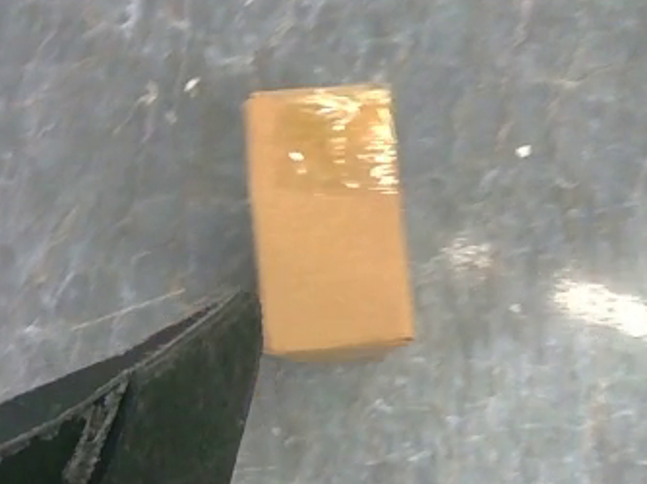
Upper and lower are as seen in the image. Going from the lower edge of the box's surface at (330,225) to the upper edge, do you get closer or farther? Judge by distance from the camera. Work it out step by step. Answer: Normal (right, down, forward): x=0.02, y=-0.17, z=-0.98
Result: Farther.
